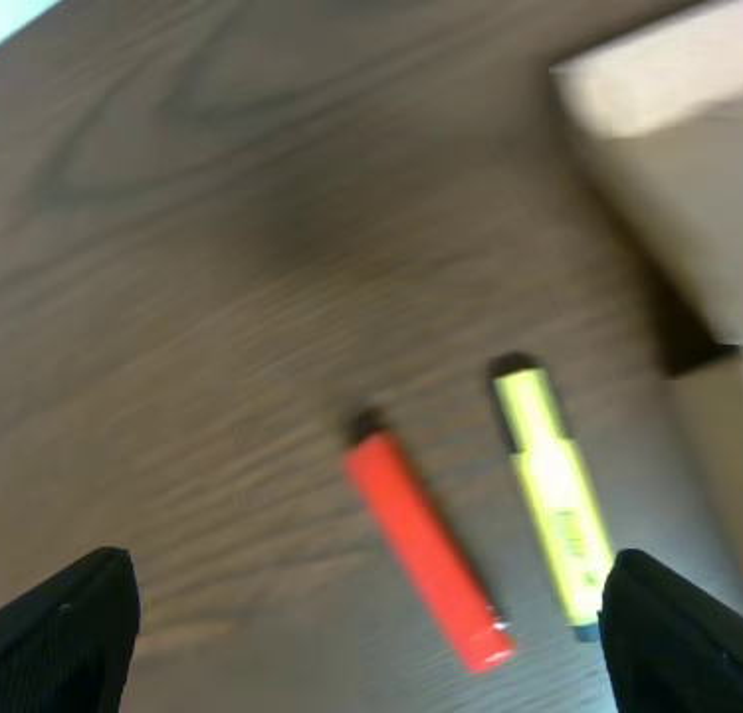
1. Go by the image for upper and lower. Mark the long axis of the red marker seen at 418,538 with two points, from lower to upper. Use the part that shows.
494,668 and 350,421
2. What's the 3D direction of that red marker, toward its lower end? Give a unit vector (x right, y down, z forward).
[0.50, 0.80, -0.33]
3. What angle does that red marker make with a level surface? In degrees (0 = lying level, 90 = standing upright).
8°
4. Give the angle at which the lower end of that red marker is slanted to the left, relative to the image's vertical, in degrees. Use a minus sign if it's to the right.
-30
